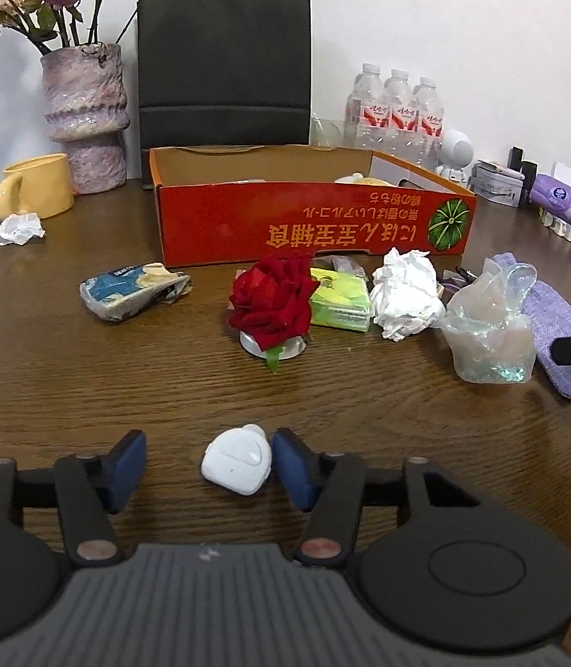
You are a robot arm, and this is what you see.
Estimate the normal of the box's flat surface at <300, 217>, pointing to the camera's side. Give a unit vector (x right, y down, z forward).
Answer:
x=0.31, y=0.62, z=-0.72
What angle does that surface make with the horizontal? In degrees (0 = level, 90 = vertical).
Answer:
87°.
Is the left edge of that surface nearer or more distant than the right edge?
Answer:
Nearer.
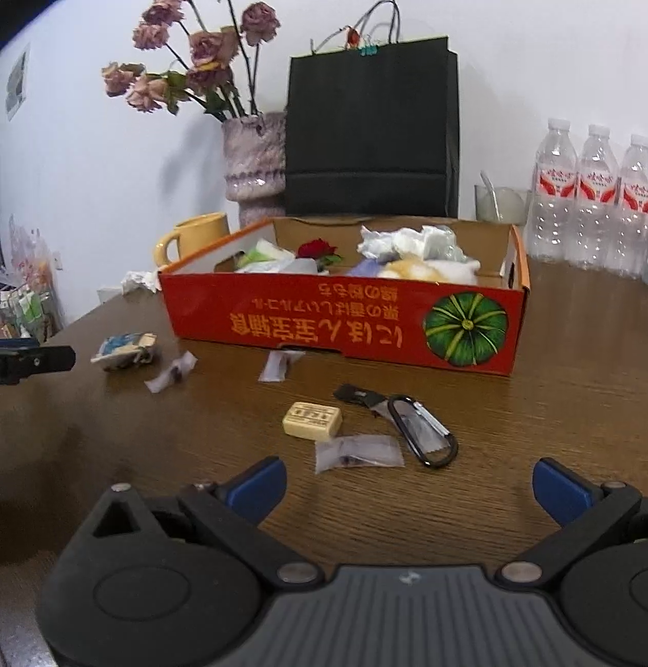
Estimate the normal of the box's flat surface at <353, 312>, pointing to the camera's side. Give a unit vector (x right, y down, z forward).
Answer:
x=-0.38, y=0.50, z=-0.77
